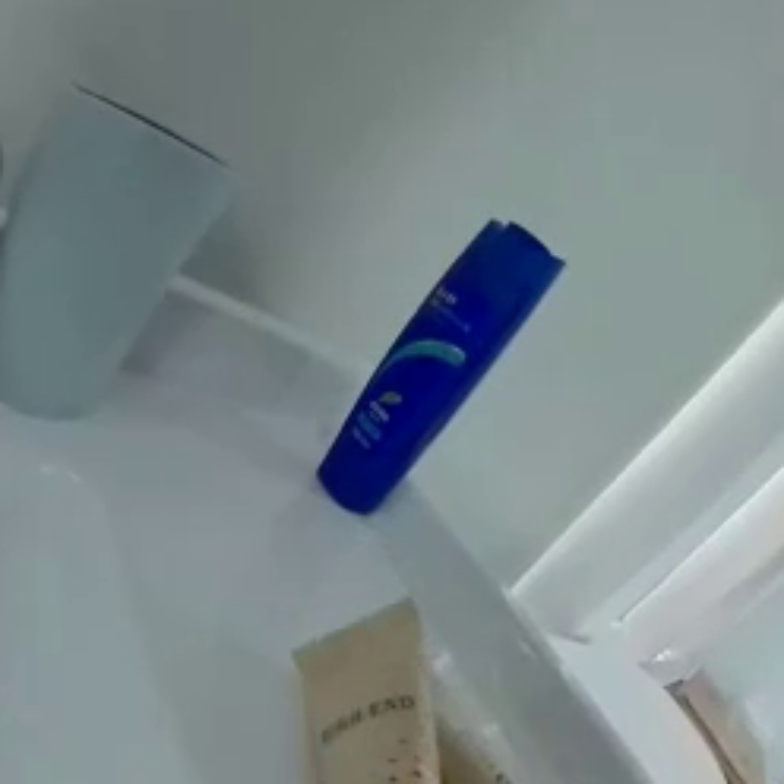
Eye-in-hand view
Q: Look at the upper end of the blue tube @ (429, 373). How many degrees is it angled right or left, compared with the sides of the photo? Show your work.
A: Ends: upper (531, 235); lower (339, 505)
Result: Right by 35 degrees
